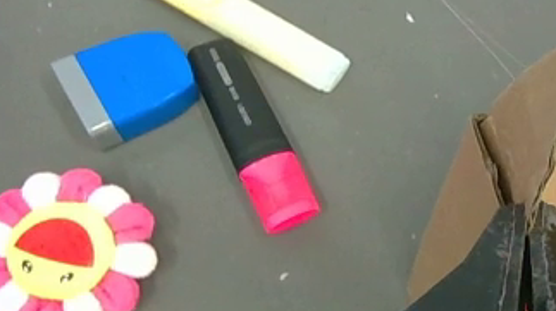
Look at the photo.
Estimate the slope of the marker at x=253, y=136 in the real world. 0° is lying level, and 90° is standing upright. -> 3 degrees.
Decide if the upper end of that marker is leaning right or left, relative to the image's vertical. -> Left.
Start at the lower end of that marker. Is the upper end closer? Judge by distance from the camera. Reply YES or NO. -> NO
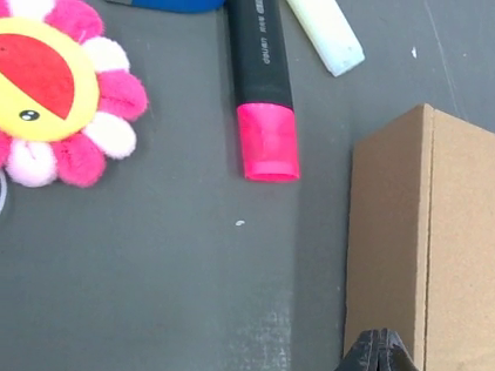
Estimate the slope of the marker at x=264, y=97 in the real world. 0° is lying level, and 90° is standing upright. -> 2 degrees.
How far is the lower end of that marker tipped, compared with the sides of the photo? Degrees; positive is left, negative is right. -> -7
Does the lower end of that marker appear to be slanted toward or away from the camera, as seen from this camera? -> Toward.
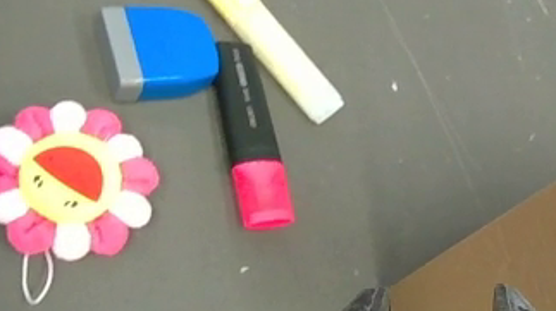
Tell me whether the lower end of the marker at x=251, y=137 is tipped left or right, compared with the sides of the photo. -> Right.
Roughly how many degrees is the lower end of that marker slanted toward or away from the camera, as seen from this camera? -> Toward by 24 degrees.
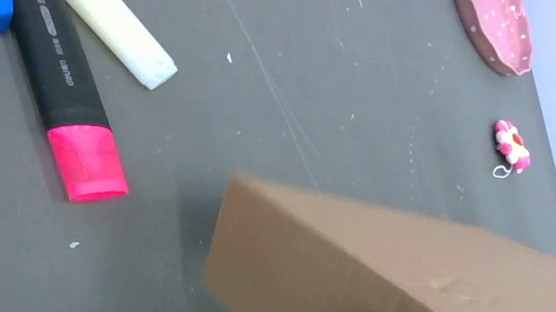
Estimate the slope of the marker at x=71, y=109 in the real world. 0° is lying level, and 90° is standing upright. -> 2 degrees.
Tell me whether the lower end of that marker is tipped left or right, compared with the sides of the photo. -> Right.
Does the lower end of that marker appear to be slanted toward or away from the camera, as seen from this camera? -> Toward.
